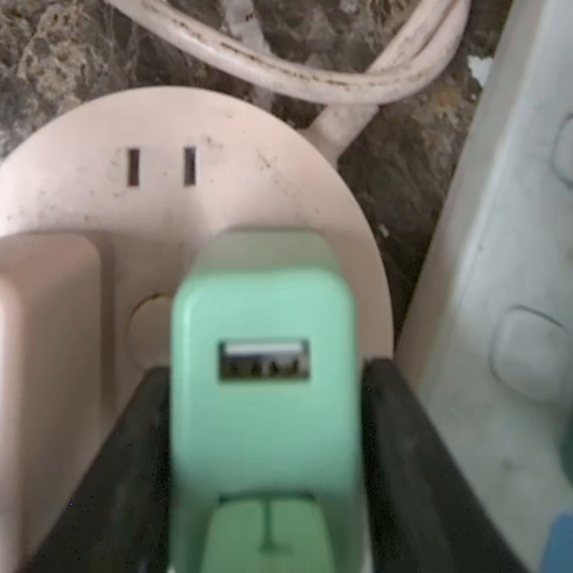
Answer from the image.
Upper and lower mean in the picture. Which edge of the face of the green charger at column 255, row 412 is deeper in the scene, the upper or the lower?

Lower.

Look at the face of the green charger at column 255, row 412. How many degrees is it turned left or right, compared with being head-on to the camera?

0°.

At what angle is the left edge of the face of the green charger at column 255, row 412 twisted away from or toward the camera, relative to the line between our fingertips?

1° toward.

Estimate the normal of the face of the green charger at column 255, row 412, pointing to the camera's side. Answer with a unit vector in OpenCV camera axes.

(0.06, 0.17, -0.98)

